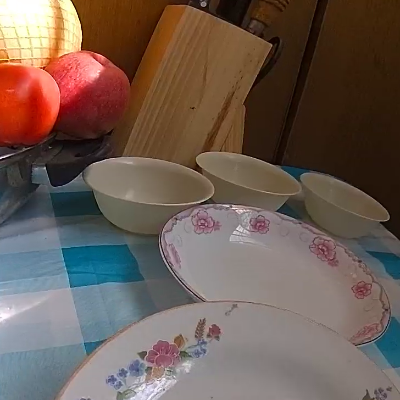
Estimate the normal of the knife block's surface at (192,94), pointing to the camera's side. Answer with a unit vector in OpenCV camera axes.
(0.34, 0.43, -0.83)
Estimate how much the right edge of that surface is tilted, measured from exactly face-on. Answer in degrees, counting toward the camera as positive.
-20
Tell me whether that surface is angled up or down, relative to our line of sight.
down
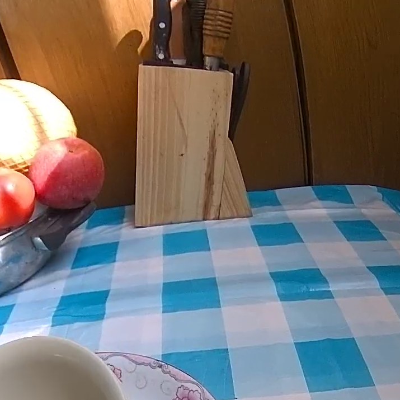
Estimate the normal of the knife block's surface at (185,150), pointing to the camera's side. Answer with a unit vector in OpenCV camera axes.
(0.05, 0.36, -0.93)
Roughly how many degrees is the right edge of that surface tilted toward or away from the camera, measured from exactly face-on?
away from the camera by 2 degrees
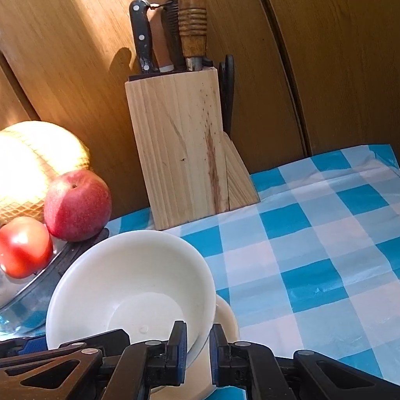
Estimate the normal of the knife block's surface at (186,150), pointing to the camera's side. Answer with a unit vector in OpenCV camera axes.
(0.02, 0.49, -0.87)
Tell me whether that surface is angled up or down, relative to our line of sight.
down
